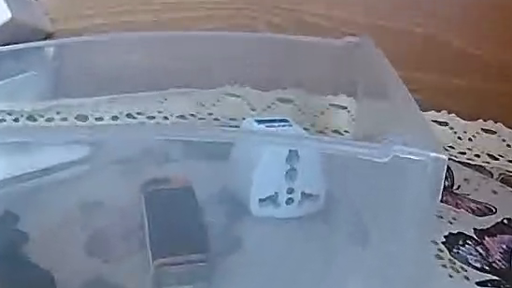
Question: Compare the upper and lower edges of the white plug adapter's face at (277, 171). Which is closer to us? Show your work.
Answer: Normal (right, down, forward): x=-0.11, y=0.42, z=-0.90
Result: Upper

